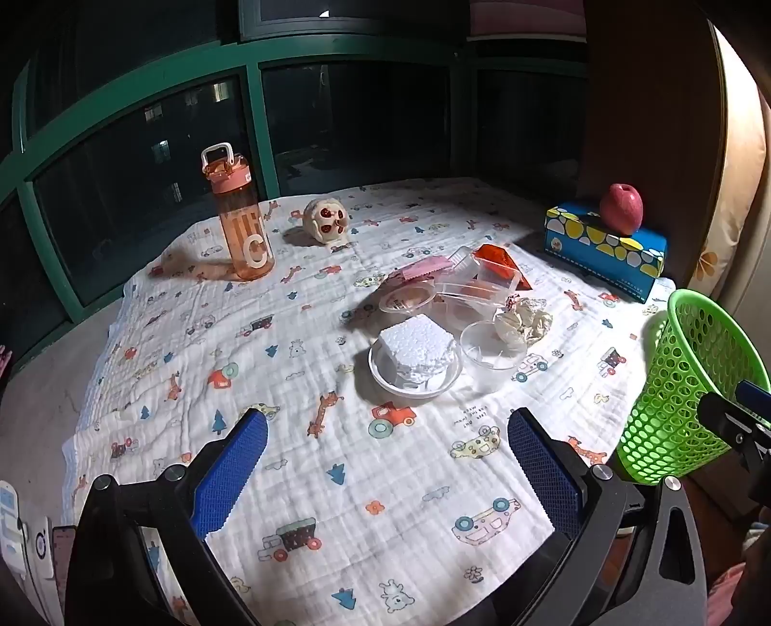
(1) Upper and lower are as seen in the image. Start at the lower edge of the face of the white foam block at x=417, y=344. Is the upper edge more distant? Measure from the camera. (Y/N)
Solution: Y
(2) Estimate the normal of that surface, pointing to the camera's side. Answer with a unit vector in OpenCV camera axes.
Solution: x=-0.06, y=-0.78, z=-0.62
